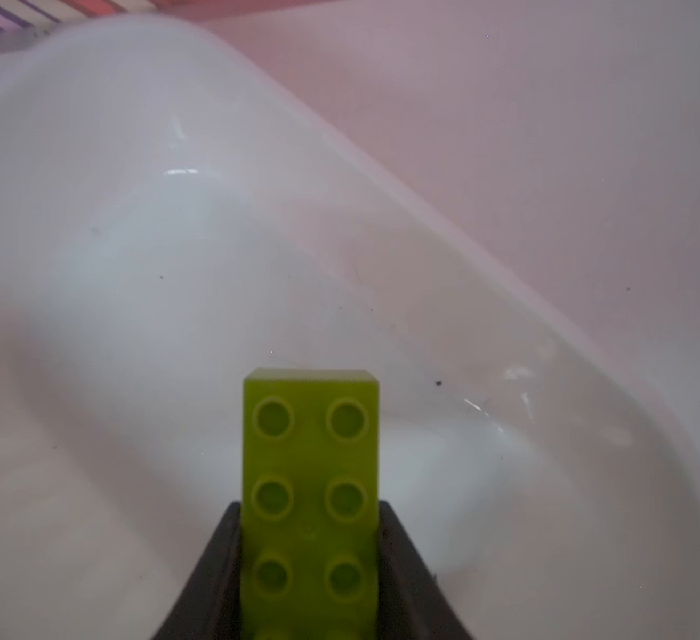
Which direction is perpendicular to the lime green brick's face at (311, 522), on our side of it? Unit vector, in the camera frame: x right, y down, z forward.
[0.14, -0.12, -0.98]
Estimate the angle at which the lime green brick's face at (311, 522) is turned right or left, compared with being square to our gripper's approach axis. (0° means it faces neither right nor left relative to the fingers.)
0 degrees
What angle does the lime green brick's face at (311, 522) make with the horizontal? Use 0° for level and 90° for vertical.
4 degrees
